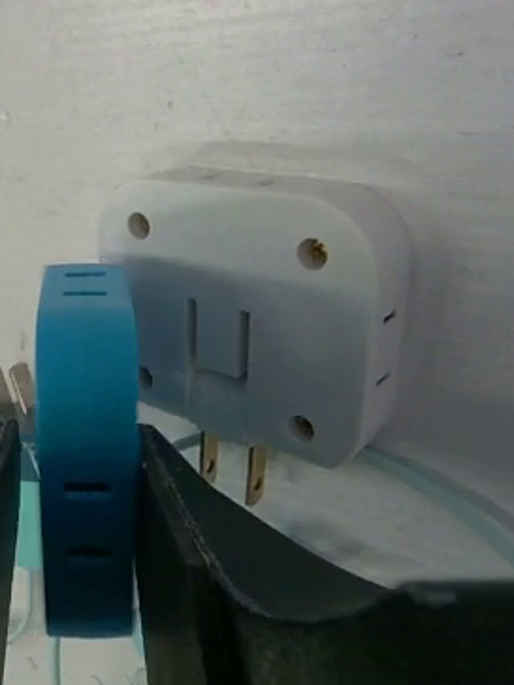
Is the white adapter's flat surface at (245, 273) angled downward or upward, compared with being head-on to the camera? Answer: Down
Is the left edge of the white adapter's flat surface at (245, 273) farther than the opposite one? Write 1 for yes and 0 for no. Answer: 1
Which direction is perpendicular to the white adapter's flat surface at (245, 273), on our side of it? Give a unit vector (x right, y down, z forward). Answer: x=-0.52, y=0.31, z=-0.80
